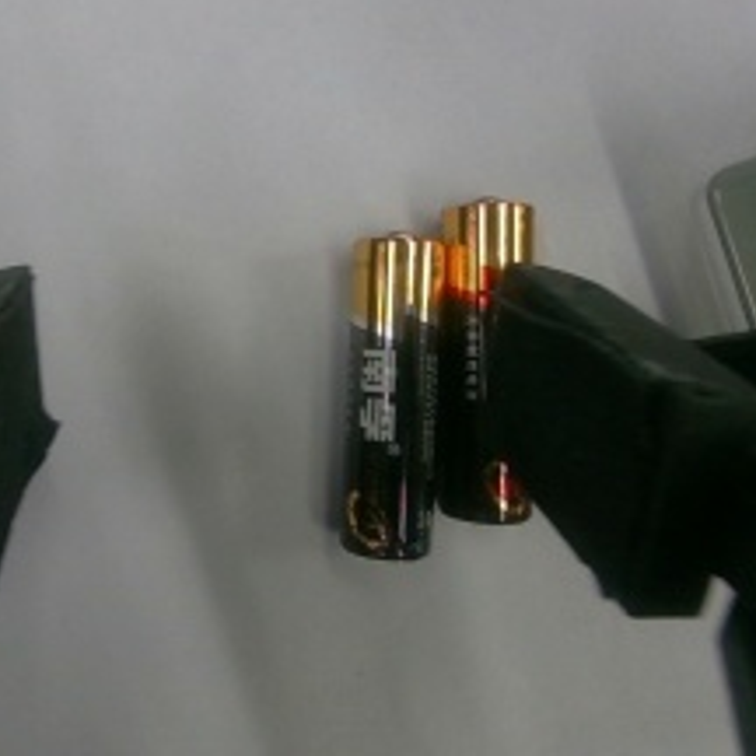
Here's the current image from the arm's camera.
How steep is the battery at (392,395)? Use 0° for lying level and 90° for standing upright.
2 degrees
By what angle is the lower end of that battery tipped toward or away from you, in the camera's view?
away by 5 degrees
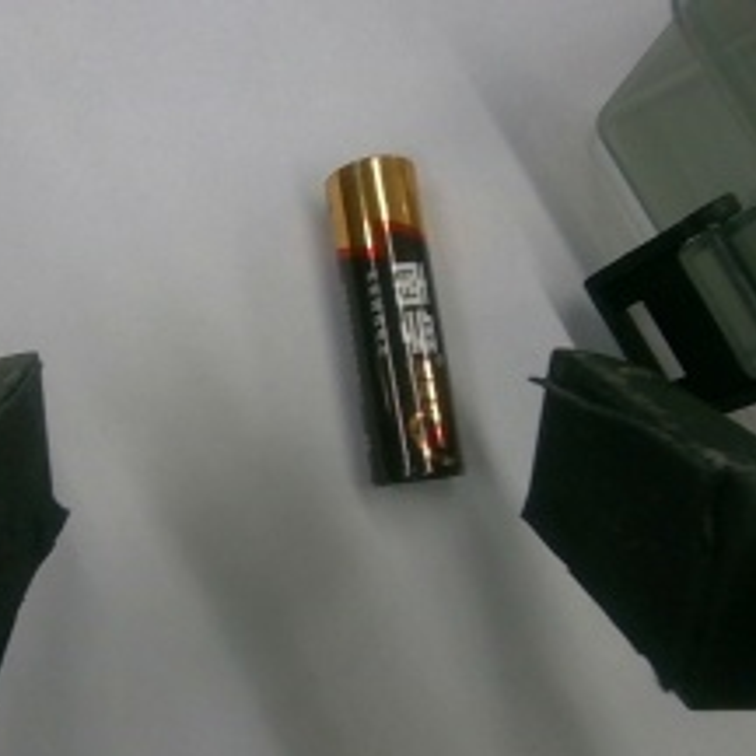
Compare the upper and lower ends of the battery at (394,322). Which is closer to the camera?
lower
